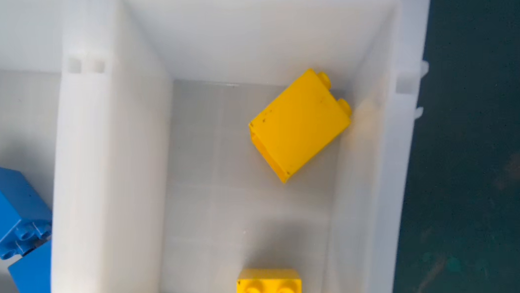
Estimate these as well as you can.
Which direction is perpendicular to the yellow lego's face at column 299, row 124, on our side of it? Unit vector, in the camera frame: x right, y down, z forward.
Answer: [-0.02, -0.23, -0.97]
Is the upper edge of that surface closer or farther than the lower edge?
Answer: Farther
